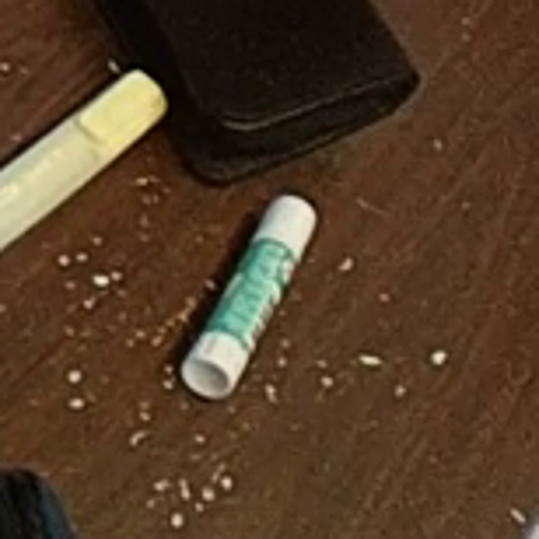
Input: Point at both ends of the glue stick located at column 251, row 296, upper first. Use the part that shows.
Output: column 300, row 198 and column 197, row 393
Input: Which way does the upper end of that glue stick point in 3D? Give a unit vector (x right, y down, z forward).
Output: [0.34, -0.67, 0.67]
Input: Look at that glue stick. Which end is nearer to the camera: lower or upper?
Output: Lower.
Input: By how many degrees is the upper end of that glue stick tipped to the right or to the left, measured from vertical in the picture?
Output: 28° right.
